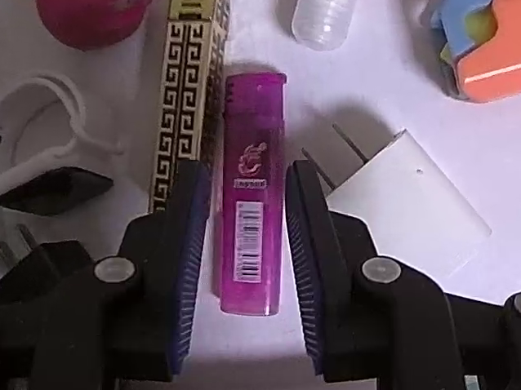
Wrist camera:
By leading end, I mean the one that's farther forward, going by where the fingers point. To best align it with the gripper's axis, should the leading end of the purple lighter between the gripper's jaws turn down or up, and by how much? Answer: turn it down by 63 degrees
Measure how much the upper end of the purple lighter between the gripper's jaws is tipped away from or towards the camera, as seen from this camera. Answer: towards the camera by 5 degrees
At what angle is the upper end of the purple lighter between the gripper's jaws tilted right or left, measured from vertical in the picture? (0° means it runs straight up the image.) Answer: 0 degrees
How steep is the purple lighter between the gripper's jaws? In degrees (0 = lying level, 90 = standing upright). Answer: 2 degrees
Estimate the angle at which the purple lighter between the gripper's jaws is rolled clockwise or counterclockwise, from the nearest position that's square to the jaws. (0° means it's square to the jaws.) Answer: 0 degrees
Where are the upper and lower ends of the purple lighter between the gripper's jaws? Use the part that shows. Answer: [252, 72] and [250, 315]
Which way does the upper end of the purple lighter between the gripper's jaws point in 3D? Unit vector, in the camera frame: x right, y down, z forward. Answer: [0.00, -1.00, -0.09]
